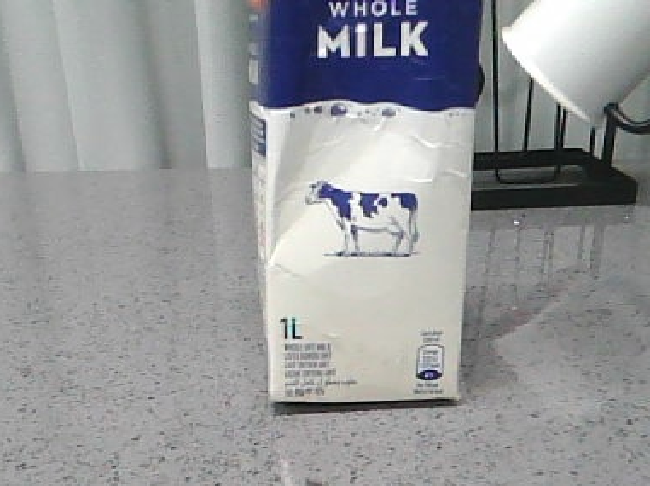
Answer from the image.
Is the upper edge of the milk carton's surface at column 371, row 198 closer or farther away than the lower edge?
Closer
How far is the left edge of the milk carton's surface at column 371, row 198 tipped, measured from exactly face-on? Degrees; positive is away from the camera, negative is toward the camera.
-4
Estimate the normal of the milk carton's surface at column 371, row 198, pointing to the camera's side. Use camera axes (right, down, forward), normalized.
(0.02, 0.25, -0.97)
